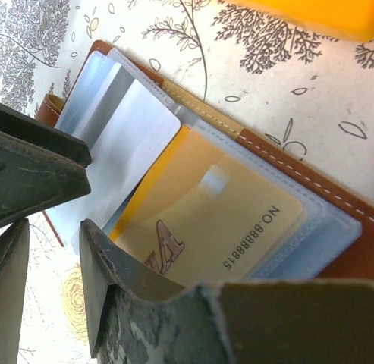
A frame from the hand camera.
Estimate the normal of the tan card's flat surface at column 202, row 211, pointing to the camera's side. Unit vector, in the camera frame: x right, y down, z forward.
(-0.52, -0.10, -0.85)
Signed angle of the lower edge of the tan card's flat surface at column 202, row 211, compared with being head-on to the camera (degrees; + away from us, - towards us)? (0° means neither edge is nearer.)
-2
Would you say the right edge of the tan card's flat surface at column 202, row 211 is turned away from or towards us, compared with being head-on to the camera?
Towards.
